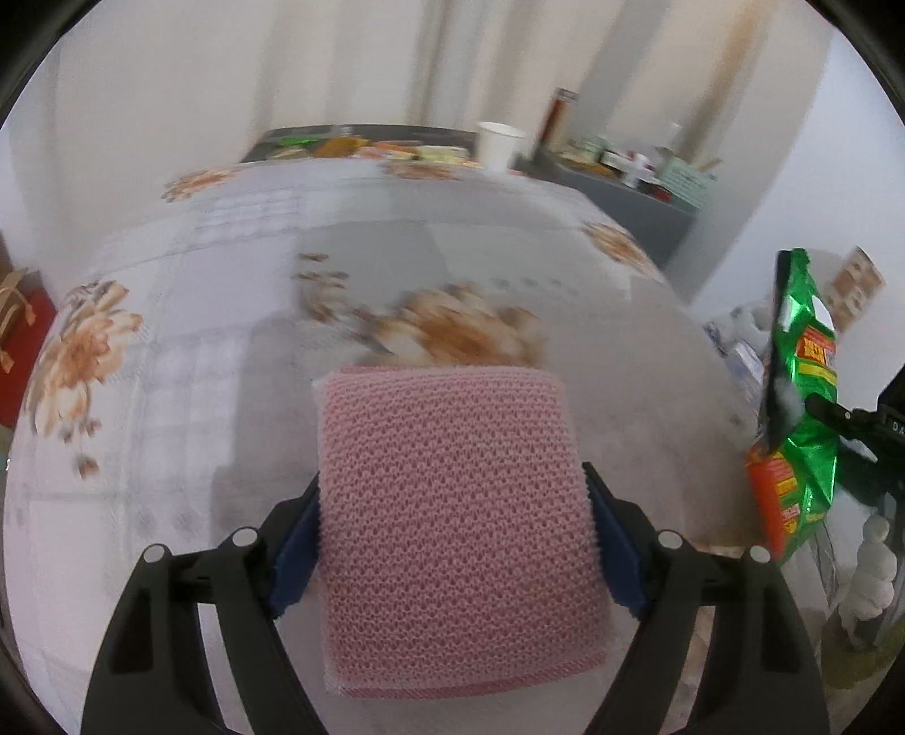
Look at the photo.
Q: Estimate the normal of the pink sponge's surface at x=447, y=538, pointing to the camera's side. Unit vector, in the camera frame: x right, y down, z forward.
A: [0.08, -0.45, -0.89]
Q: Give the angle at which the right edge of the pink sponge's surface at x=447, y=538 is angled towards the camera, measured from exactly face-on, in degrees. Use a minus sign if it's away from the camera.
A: -4
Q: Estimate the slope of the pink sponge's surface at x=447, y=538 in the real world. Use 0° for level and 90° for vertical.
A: 13°.
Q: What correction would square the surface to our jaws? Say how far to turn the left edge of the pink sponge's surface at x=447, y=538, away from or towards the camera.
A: Turn it away from the camera by 4°.
